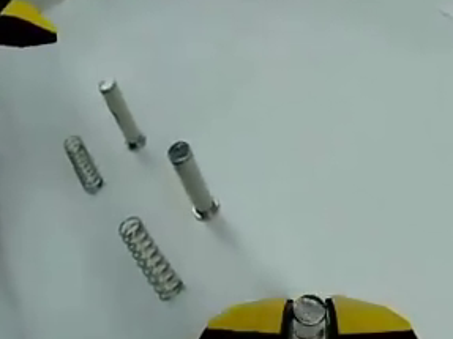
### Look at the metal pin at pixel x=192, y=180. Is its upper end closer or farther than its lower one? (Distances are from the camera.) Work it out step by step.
Ends: upper x=174, y=143; lower x=210, y=216
Axis, lower to upper (right, down, forward): x=-0.19, y=-0.58, z=-0.79
Result: closer

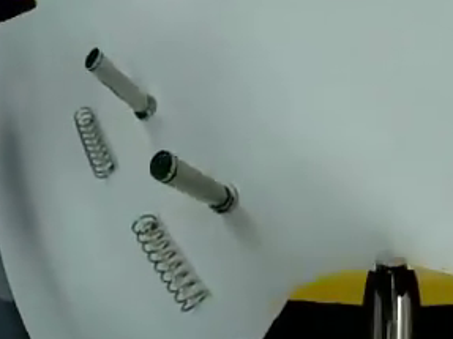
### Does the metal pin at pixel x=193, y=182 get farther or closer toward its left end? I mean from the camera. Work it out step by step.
Ends: left x=152, y=158; right x=235, y=205
Axis, right to left (right, down, forward): x=-0.40, y=-0.29, z=-0.87
Result: closer

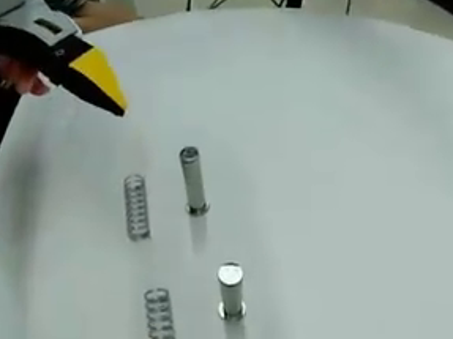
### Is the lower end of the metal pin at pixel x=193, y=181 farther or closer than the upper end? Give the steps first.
Ends: lower x=199, y=215; upper x=188, y=146
Axis, upper to lower (right, down, forward): x=0.02, y=0.66, z=0.75
Result: farther

